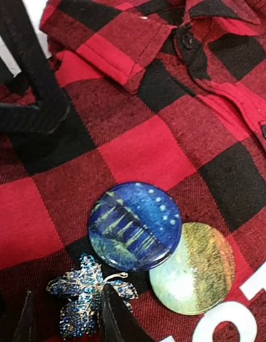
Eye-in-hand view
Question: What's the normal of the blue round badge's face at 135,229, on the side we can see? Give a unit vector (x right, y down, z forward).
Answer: [0.03, -0.47, -0.88]

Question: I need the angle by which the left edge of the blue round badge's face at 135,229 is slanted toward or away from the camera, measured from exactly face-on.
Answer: 3° toward

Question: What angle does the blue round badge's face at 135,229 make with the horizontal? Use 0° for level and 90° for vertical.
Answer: 13°

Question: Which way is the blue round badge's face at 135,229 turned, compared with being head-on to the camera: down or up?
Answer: Up

